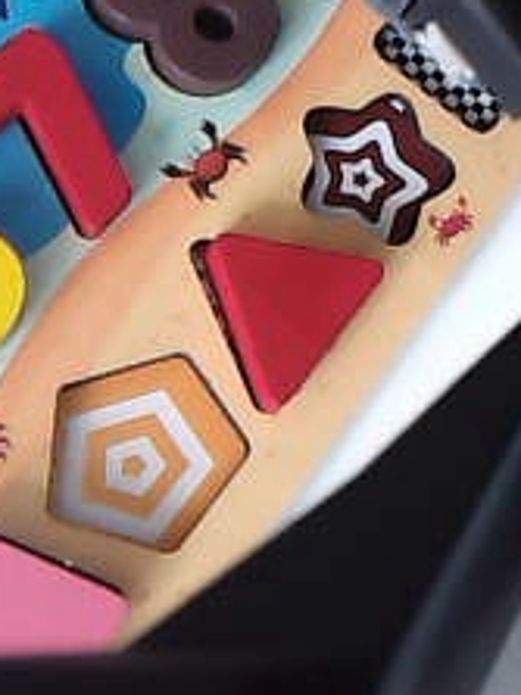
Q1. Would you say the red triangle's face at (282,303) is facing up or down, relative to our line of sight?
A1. up

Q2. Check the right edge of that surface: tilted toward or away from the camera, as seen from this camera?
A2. away

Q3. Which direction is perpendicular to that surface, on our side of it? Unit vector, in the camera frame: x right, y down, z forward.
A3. [0.30, -0.15, -0.94]

